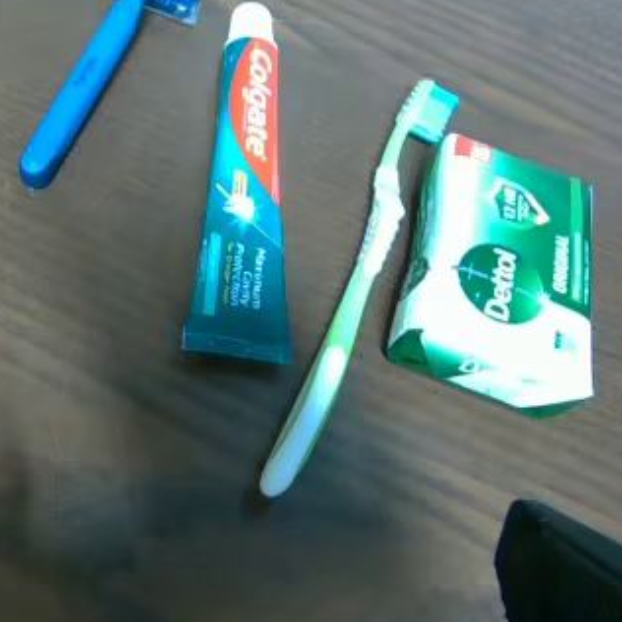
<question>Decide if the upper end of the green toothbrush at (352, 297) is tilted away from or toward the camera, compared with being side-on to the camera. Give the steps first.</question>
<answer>Ends: upper (424, 78); lower (283, 502)
Axis, lower to upper (right, down, forward): (0.28, -0.78, 0.56)
Result: away from the camera</answer>
